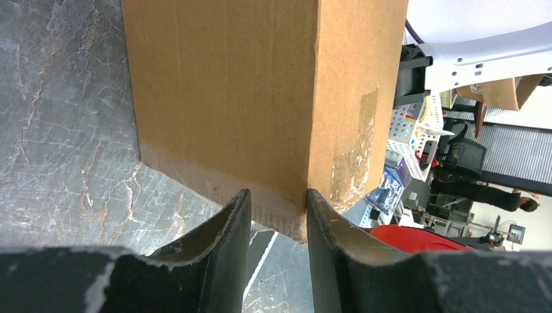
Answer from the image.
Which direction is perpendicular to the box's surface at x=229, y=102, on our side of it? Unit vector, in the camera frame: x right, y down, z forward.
[-0.65, 0.22, -0.72]

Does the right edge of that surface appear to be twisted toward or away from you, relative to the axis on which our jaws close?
Toward me

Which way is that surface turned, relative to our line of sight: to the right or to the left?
To the left

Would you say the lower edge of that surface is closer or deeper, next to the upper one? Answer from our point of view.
Deeper

